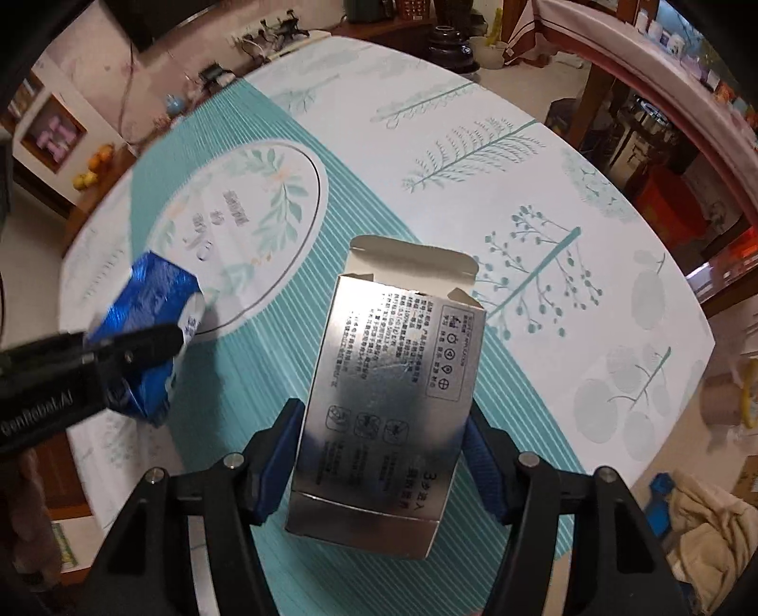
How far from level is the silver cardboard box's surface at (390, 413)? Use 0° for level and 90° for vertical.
7°
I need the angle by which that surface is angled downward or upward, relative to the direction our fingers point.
26° upward
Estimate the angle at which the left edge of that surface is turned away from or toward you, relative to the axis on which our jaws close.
2° away from me
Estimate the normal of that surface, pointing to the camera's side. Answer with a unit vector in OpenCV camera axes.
(-0.03, -0.25, -0.97)
